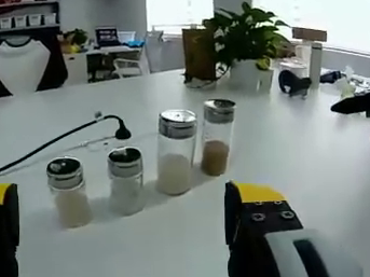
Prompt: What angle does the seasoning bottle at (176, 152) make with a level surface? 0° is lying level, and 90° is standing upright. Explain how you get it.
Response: Ends: lower (172, 194); upper (178, 110)
Axis, upper to lower (right, down, forward): x=-0.06, y=0.90, z=0.44
Up: x=0.05, y=-0.89, z=-0.45
Result: 89 deg

